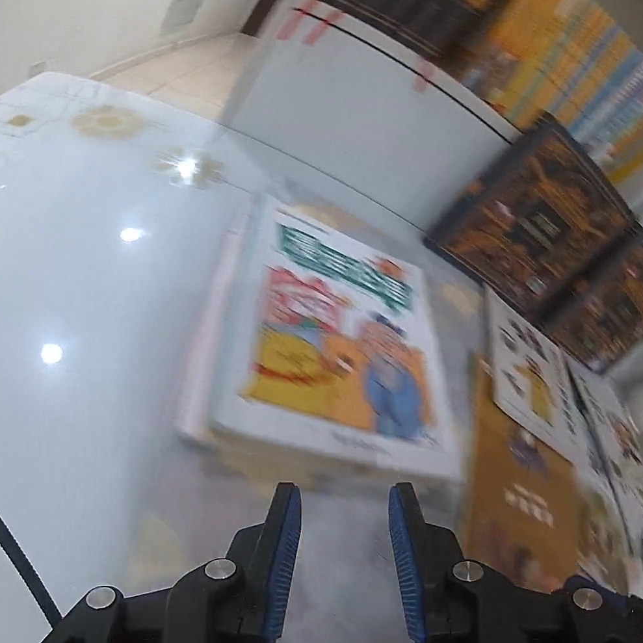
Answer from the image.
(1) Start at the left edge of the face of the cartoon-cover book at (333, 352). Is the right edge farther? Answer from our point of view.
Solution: Yes
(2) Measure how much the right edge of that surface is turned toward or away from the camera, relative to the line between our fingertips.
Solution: 31 degrees away from the camera
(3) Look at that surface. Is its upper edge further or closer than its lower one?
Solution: Further
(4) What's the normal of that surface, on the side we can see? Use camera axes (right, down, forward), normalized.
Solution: [0.49, -0.59, -0.64]
